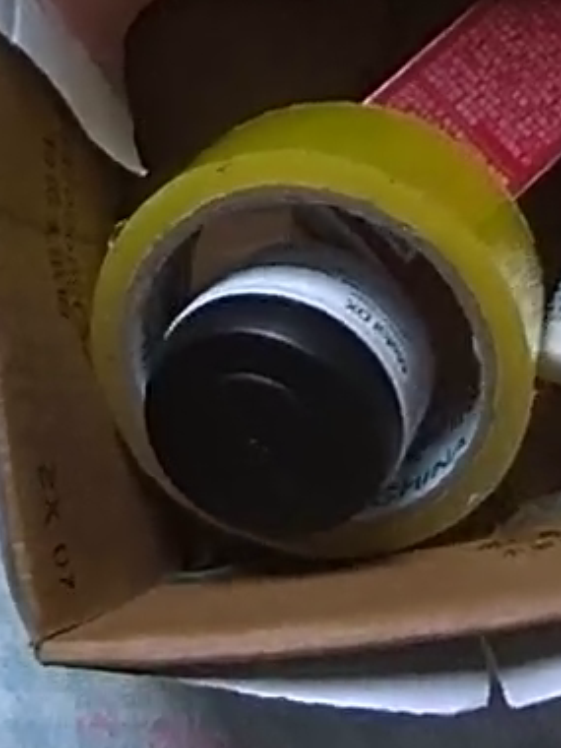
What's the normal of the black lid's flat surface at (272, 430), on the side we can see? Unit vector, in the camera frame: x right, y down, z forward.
x=-0.17, y=0.42, z=-0.89
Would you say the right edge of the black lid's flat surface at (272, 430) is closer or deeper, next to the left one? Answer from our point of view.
closer
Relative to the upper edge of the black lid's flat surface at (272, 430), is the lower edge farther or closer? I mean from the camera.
farther
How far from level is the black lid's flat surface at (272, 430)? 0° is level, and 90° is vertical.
26 degrees
